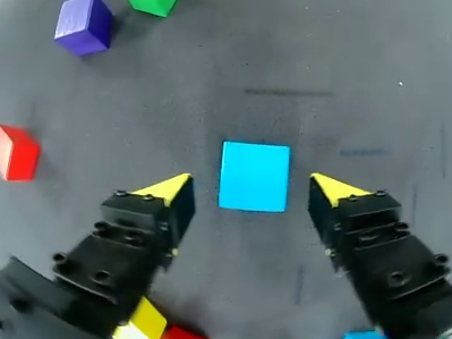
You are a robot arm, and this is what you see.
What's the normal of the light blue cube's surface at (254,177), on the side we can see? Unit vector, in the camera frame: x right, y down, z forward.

(-0.07, 0.09, -0.99)

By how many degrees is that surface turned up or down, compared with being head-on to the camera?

7 degrees down

